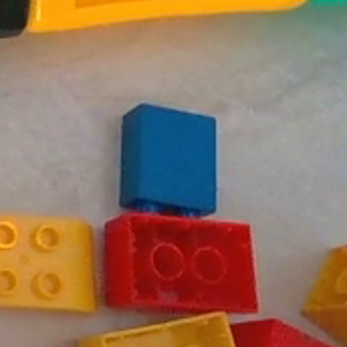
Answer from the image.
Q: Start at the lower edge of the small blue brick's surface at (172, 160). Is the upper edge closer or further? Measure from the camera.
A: further
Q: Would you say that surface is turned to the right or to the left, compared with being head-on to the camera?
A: right
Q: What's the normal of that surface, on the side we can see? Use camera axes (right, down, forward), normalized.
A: x=0.50, y=-0.26, z=-0.83
